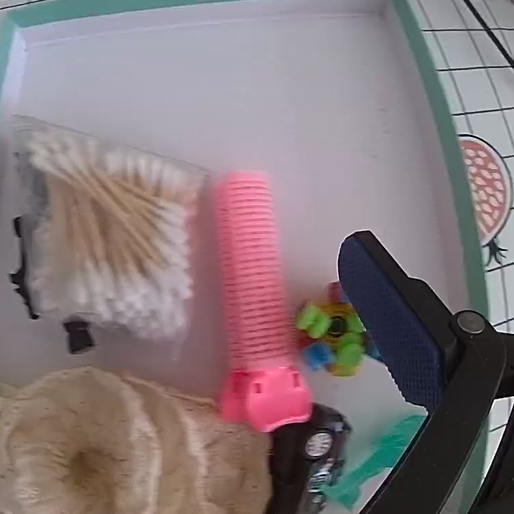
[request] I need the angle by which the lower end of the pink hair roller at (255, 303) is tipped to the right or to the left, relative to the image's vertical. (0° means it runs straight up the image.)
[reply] 6° to the right.
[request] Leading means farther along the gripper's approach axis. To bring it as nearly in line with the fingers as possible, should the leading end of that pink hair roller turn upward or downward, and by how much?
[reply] Turn it 45° downward.
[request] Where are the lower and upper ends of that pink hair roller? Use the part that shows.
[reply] (266, 433) and (237, 171)
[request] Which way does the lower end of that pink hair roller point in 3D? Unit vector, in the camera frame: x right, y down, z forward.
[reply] x=0.14, y=0.98, z=-0.15
